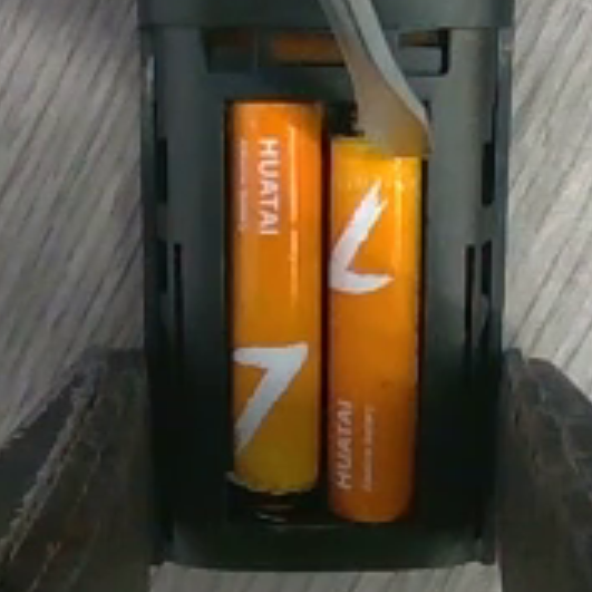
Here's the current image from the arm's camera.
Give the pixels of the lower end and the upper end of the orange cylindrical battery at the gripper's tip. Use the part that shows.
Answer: (276, 493) and (280, 105)
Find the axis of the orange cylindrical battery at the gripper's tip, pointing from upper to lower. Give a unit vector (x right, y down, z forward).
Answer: [-0.01, 0.99, 0.17]
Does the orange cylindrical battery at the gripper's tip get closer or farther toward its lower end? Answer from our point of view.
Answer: Farther
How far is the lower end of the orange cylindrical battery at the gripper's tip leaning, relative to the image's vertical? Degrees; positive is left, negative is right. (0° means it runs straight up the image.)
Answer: 1
